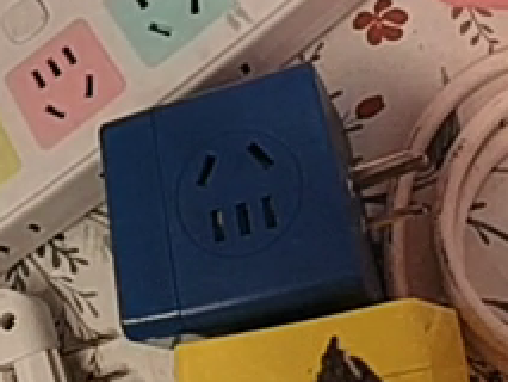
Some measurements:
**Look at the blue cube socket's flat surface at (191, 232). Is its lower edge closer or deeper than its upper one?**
Closer

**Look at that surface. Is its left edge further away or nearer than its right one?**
Further away

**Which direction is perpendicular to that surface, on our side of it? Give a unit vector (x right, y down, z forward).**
[-0.25, -0.24, -0.94]

